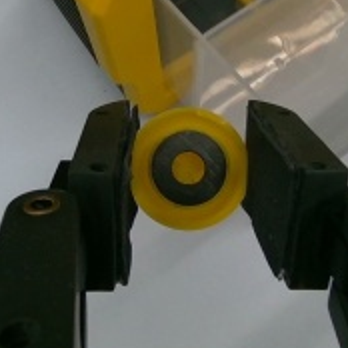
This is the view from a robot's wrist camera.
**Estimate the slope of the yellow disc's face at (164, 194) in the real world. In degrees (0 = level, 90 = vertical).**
22°

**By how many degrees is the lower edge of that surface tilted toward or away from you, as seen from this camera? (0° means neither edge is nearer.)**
6° away

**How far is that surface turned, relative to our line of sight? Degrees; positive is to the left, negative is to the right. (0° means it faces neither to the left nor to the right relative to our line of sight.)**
4

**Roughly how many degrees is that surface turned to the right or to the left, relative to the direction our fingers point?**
5° left

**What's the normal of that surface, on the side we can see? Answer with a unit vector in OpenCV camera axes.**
(-0.05, 0.05, -1.00)

